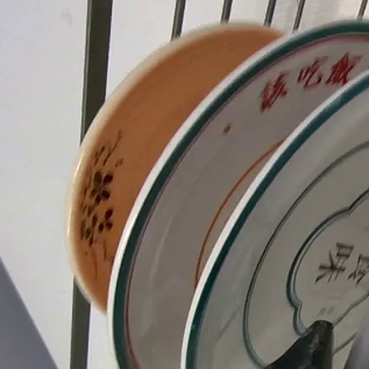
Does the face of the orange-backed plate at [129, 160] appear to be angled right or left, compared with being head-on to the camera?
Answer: Right.
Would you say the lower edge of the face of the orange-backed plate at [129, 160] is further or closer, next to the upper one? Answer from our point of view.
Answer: Further.
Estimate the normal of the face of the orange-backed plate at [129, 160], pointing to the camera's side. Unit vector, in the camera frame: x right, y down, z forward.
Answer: x=0.35, y=0.38, z=-0.86
